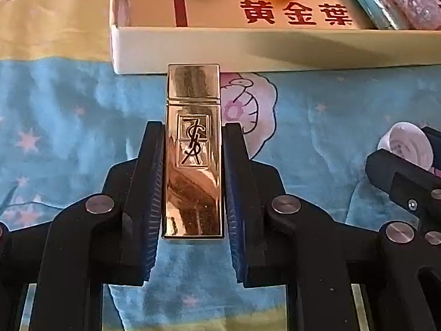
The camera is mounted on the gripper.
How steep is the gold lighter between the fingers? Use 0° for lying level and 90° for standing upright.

13 degrees

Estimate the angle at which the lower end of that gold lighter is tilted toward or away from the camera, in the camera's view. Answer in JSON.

{"direction": "toward", "degrees": 13}

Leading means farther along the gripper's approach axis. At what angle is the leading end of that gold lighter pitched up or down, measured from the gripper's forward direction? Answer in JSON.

{"direction": "up", "degrees": 45}

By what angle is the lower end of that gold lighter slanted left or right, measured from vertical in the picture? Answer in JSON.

{"direction": "none", "degrees": 0}

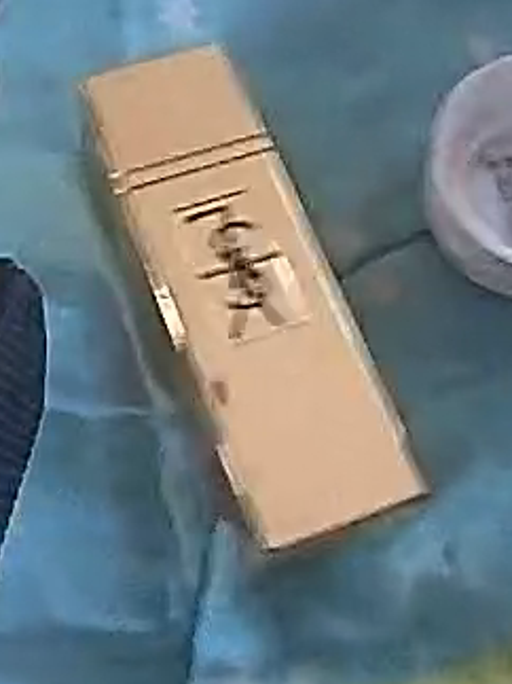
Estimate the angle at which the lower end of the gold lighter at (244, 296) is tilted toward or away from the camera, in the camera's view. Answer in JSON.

{"direction": "toward", "degrees": 21}

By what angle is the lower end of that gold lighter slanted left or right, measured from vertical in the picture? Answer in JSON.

{"direction": "right", "degrees": 23}

